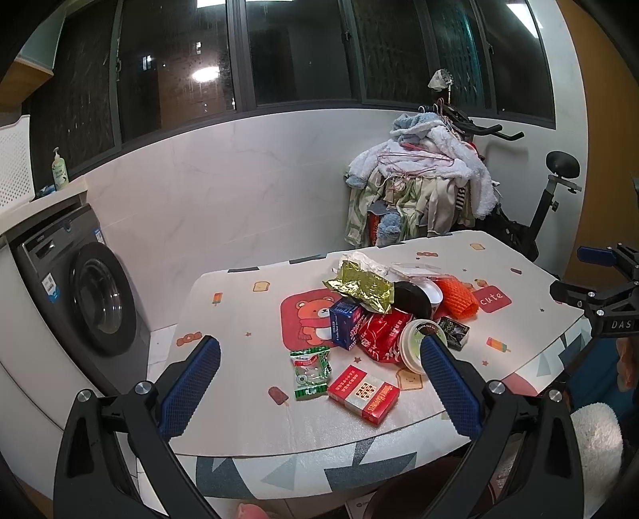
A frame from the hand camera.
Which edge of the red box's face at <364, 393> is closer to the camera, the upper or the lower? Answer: the lower edge
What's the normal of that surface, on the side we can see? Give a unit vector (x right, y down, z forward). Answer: x=-0.16, y=-0.87, z=-0.47
